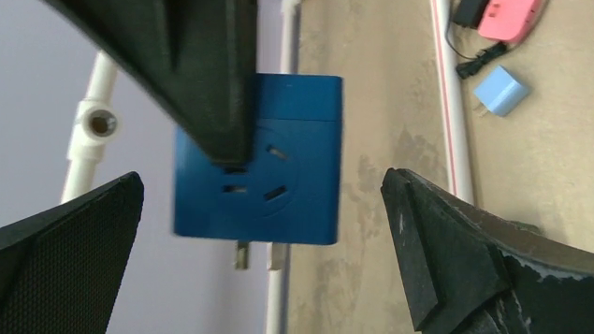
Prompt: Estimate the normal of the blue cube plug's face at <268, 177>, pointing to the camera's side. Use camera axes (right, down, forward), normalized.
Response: (-0.03, 0.14, -0.99)

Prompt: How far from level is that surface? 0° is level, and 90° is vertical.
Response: 56 deg

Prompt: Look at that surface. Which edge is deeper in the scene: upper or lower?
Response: the lower edge

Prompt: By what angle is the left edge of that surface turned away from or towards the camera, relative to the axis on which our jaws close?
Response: away from the camera by 3 deg

